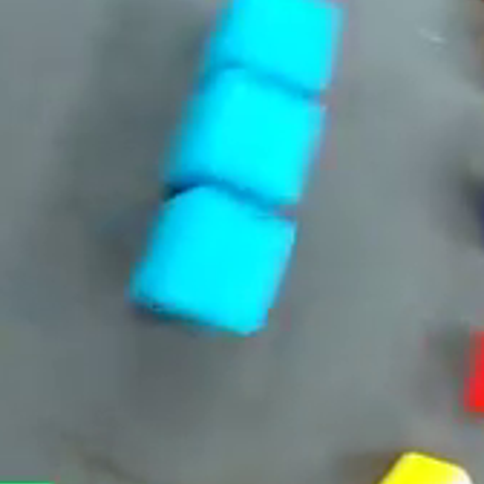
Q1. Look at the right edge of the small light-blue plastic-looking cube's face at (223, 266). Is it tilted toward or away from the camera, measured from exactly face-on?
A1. away

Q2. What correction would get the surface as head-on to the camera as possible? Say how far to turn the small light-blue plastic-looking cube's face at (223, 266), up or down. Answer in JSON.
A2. {"turn": "down", "degrees": 5}

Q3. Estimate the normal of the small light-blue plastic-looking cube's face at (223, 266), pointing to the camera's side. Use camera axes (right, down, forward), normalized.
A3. x=0.41, y=-0.11, z=-0.90

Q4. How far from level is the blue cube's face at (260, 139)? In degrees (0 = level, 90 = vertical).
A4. 1°

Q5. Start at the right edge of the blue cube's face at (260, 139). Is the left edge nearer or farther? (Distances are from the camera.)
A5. nearer

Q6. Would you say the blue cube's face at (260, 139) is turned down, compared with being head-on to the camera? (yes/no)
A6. no

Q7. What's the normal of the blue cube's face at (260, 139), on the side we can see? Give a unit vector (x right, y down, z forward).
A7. x=0.40, y=-0.10, z=-0.91

